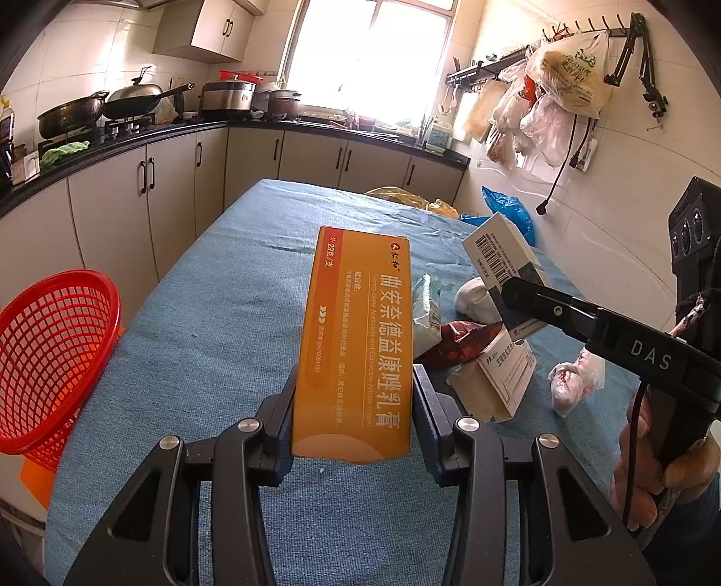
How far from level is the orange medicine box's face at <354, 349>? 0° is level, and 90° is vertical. 23 degrees.
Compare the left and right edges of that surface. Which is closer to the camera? The left edge.
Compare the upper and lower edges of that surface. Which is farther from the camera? The upper edge.
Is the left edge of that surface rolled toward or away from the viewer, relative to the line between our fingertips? Toward the viewer.
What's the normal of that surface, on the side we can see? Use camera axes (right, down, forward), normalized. (0.26, -0.49, -0.83)
